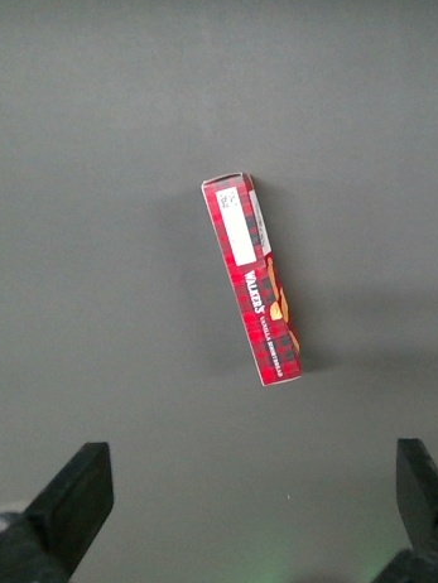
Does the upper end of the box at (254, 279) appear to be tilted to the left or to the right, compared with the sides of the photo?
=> to the left
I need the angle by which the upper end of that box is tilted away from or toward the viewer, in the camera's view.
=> toward the viewer by 13°
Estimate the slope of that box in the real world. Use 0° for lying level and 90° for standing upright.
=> 3°
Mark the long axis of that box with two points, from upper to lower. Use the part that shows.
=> (223, 176) and (285, 381)
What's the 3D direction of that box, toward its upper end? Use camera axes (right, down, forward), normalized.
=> [-0.30, -0.93, -0.22]
